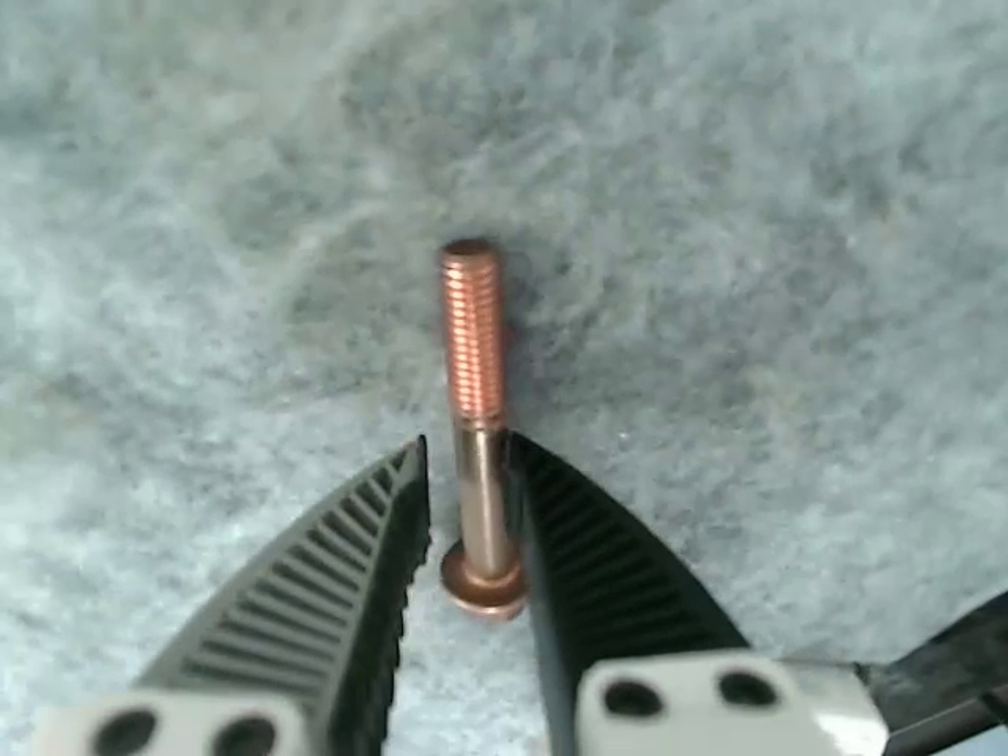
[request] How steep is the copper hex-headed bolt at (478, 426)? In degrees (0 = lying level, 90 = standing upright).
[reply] 4 deg
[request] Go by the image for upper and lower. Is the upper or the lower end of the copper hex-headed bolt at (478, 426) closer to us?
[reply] upper
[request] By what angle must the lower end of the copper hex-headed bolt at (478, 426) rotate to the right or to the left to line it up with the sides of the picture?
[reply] turn it left by 2 deg
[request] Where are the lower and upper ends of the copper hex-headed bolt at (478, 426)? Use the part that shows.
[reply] (483, 619) and (473, 239)
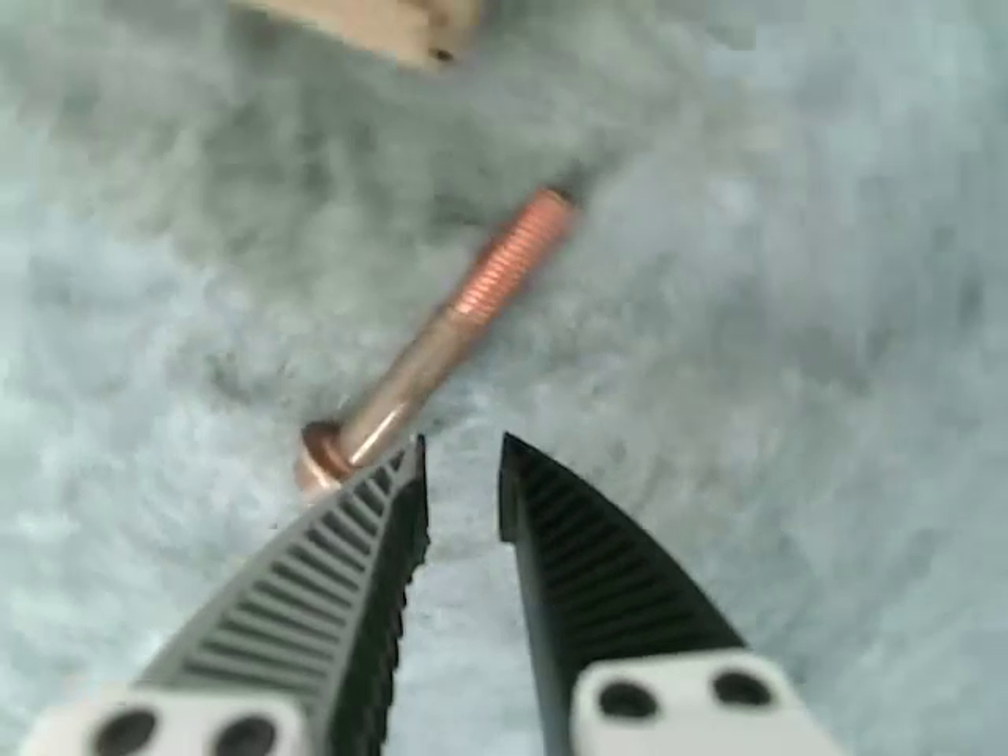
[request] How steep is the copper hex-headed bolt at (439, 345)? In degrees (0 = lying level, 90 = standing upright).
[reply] 1 deg
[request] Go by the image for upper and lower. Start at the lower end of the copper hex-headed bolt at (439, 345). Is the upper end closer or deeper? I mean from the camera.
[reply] closer
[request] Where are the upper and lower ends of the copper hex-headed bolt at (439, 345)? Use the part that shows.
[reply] (566, 196) and (309, 496)
